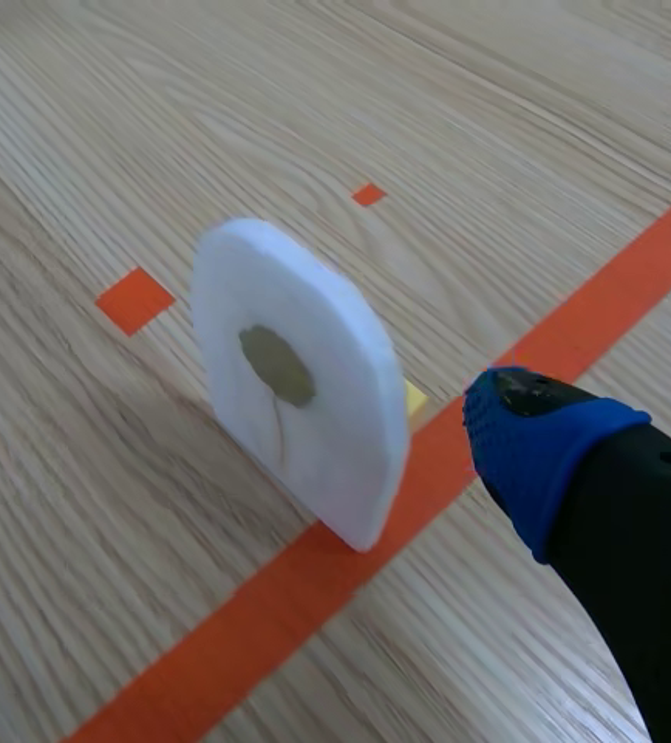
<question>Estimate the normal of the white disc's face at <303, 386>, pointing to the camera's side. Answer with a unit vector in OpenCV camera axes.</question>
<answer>x=-0.68, y=0.58, z=-0.45</answer>
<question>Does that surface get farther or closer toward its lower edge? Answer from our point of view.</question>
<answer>farther</answer>
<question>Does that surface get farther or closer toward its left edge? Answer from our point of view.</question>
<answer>farther</answer>
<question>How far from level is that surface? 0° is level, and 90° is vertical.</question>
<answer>87 degrees</answer>
